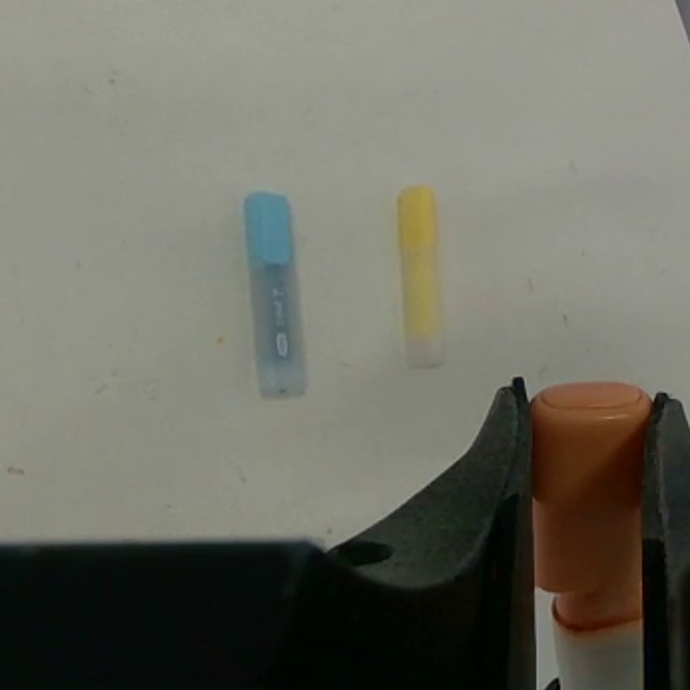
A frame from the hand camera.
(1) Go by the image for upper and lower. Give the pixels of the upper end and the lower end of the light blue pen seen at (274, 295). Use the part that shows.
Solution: (265, 192) and (283, 397)
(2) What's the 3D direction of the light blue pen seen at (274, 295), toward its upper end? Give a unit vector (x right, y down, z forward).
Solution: [-0.10, -0.98, 0.16]
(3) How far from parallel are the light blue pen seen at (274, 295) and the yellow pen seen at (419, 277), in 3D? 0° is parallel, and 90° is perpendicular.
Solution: 3 deg
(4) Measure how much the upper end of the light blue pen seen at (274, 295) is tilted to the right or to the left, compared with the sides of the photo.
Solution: left by 5 deg
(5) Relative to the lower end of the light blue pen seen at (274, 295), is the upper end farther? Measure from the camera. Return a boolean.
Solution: true
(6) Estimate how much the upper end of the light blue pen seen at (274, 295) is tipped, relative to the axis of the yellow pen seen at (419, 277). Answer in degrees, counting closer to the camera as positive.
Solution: 0
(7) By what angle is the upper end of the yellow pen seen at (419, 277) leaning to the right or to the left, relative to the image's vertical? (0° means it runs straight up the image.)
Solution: left by 3 deg
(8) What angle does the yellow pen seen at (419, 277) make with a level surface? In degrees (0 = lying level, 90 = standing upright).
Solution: 4 deg
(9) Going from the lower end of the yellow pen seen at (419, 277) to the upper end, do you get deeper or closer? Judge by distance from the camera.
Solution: deeper
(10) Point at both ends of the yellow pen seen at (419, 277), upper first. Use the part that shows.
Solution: (414, 186) and (425, 366)
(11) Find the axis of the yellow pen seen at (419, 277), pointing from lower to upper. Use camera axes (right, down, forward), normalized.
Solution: [-0.05, -0.99, 0.16]
